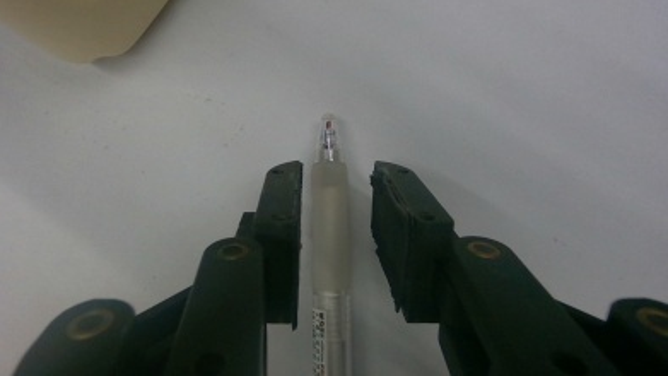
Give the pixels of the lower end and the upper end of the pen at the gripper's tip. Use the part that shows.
x=331, y=375 and x=330, y=115
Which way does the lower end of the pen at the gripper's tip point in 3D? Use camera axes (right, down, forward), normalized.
(0.00, 0.99, -0.12)
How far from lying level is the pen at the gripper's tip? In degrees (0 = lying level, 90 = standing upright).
2 degrees.
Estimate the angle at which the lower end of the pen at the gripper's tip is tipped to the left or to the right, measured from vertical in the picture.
0 degrees.
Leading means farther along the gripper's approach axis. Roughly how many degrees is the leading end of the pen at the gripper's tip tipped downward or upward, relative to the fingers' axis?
63 degrees upward.
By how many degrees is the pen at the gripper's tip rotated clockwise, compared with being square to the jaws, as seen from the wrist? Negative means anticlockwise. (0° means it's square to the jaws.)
0
